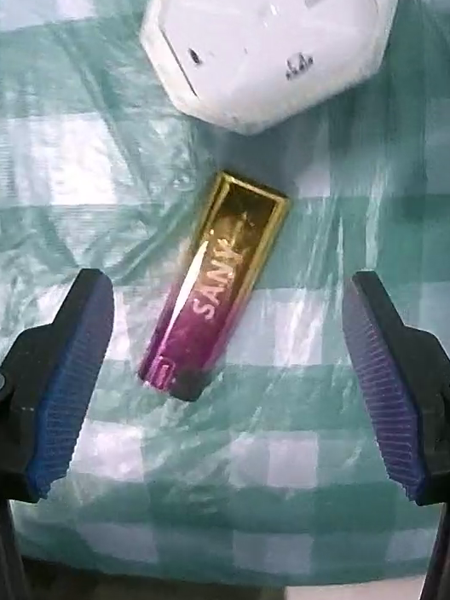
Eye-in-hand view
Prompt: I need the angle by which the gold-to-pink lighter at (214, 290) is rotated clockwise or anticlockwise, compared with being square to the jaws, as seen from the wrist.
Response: clockwise by 21°

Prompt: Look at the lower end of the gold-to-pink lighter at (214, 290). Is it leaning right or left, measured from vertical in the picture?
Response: left

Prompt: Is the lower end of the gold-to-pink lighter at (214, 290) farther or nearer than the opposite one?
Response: farther

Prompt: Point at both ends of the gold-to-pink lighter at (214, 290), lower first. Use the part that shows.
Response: (168, 396) and (259, 183)

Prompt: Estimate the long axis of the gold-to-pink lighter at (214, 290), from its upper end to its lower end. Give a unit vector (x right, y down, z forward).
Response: [-0.36, 0.84, 0.40]

